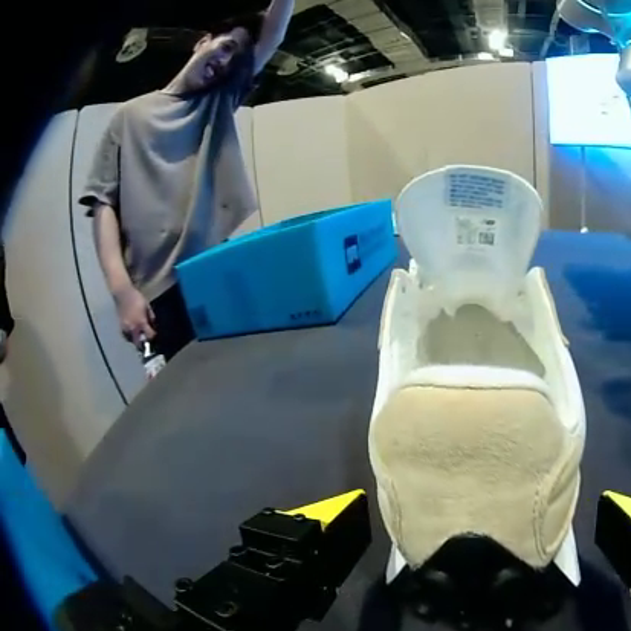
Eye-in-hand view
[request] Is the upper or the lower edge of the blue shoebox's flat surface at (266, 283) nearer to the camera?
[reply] upper
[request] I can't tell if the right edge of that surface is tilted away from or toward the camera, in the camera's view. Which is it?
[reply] toward
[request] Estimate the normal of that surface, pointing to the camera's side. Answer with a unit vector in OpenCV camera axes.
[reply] x=-0.42, y=0.42, z=-0.80
